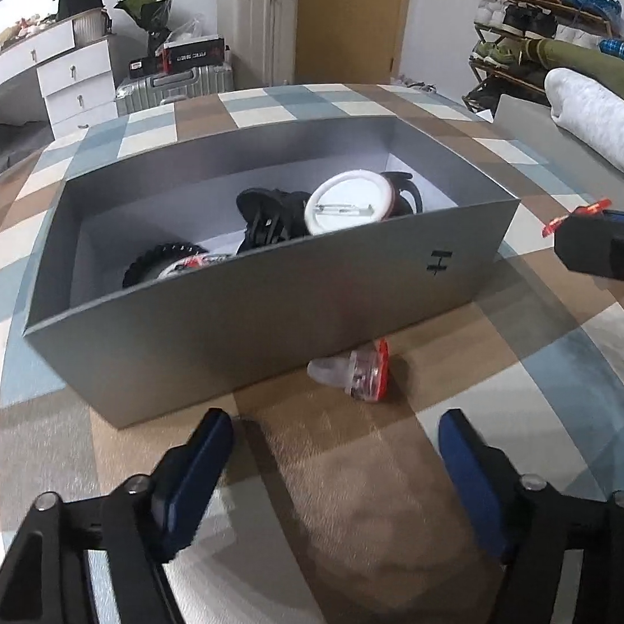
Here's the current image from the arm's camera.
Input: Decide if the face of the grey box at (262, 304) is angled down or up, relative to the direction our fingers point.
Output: down
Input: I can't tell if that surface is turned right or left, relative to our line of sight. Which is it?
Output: right
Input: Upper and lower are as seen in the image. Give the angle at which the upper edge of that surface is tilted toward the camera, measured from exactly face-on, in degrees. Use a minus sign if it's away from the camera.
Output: 46
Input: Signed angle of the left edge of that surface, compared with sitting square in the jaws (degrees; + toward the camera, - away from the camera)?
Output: 26
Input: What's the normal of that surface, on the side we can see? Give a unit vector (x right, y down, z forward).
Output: (0.40, 0.70, -0.59)
